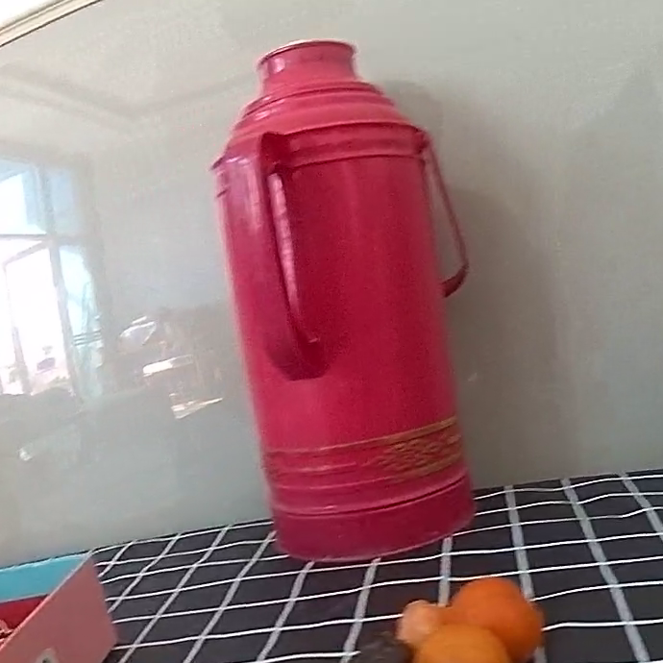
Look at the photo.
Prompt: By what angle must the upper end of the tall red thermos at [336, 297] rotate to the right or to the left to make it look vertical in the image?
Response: turn it 5 deg right

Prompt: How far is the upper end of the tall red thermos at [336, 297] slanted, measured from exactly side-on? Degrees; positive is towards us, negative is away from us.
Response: 1

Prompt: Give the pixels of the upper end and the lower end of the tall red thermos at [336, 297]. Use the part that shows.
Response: [319, 39] and [364, 560]

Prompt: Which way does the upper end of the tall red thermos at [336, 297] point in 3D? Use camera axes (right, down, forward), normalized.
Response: [-0.11, -0.99, -0.06]

